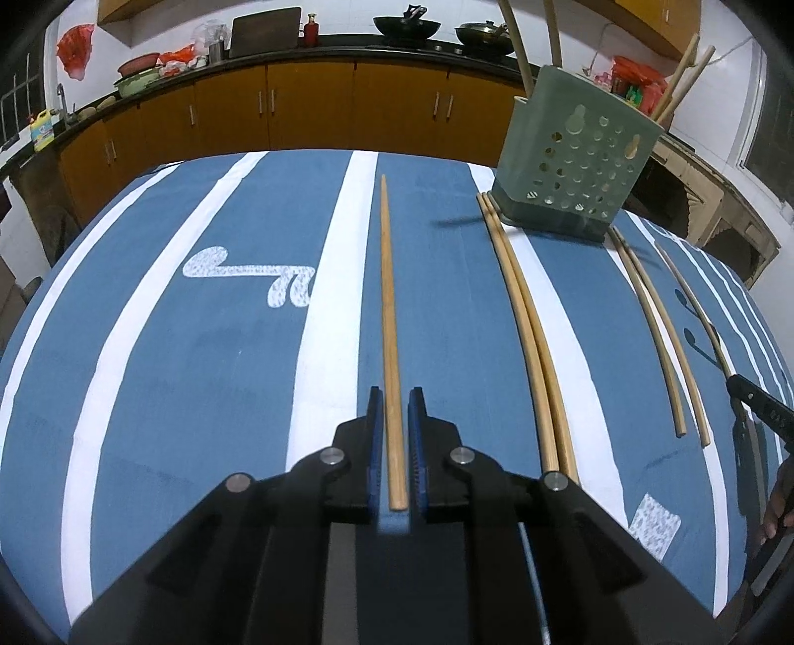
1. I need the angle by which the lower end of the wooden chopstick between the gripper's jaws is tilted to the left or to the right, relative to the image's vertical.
2 degrees to the right.
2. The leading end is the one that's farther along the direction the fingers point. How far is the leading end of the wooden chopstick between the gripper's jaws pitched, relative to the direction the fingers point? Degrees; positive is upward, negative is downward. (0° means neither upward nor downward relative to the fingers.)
35
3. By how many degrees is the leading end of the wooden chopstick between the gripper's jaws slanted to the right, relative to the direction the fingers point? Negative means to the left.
-3
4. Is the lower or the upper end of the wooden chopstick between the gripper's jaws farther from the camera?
The upper end.
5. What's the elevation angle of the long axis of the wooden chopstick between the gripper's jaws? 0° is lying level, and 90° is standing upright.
2 degrees.
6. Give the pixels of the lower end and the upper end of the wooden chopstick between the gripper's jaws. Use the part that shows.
(398, 510) and (383, 174)
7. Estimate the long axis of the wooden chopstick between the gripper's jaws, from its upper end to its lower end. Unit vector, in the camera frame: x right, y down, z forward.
[0.05, 0.77, -0.64]
